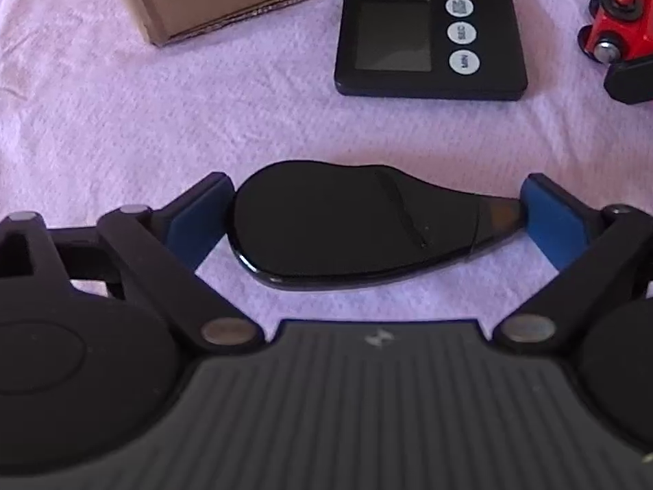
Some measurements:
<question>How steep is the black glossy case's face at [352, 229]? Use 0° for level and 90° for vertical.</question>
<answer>2 degrees.</answer>
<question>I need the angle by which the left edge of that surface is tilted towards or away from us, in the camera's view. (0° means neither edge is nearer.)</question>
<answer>Away from us by 2 degrees.</answer>
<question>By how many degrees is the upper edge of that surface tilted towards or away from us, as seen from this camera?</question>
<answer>Away from us by 21 degrees.</answer>
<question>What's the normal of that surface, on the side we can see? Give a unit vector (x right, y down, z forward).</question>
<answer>(-0.07, -0.34, -0.94)</answer>
